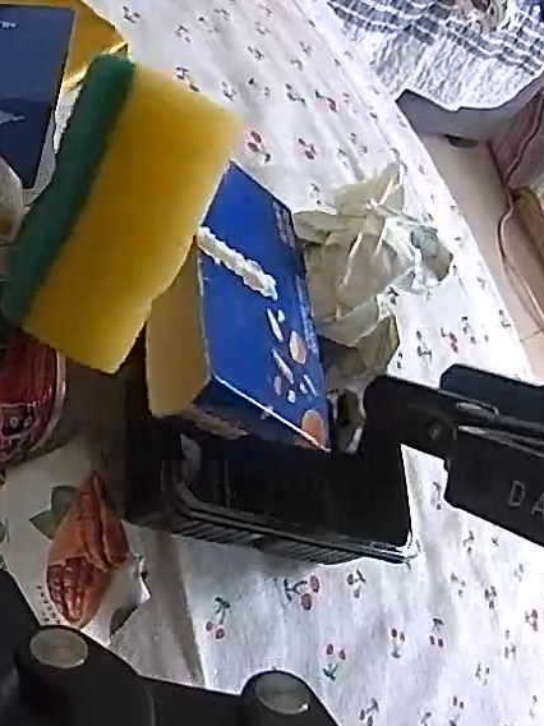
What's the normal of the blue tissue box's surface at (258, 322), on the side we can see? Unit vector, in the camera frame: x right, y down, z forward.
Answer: [0.75, -0.41, -0.51]
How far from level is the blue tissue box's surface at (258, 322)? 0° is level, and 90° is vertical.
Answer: 7 degrees
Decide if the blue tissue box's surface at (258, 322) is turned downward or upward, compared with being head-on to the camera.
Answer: upward
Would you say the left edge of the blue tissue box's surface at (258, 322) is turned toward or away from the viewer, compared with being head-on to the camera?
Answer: toward the viewer
